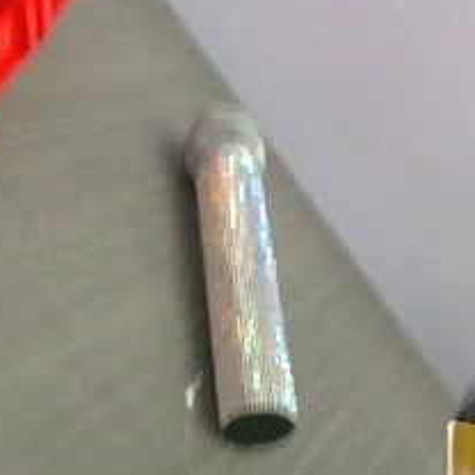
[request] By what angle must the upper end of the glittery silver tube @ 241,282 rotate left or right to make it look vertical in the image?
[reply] Turn it right by 8 deg
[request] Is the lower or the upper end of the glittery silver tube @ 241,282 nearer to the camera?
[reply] The lower end
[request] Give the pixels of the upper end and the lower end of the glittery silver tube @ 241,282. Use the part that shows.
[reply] 217,108 and 263,443
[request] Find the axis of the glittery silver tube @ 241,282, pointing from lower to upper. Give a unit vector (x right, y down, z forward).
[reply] (-0.08, -0.70, 0.71)
